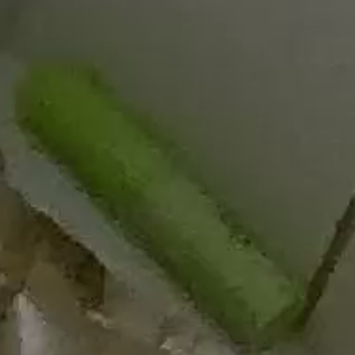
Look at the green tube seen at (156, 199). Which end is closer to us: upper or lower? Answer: lower
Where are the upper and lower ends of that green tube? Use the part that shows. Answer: (30, 64) and (278, 338)
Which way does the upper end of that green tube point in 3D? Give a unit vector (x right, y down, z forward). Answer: x=-0.63, y=-0.67, z=0.38
